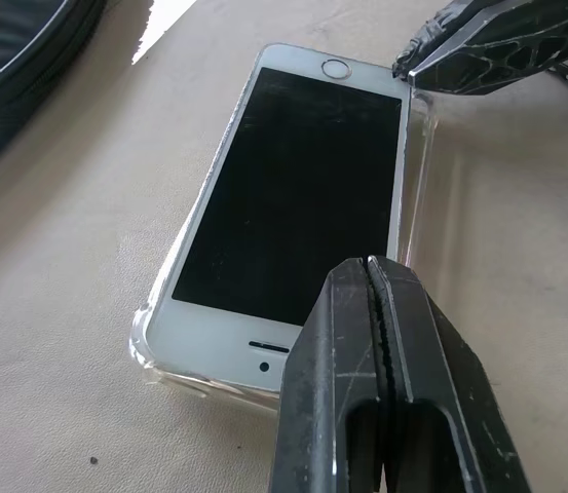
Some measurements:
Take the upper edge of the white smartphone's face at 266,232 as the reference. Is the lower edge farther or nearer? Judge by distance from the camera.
Nearer.

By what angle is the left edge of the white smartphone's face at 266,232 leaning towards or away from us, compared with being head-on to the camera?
0 degrees.

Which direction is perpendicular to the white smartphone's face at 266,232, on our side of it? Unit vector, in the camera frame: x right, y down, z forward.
x=0.03, y=-0.49, z=-0.87

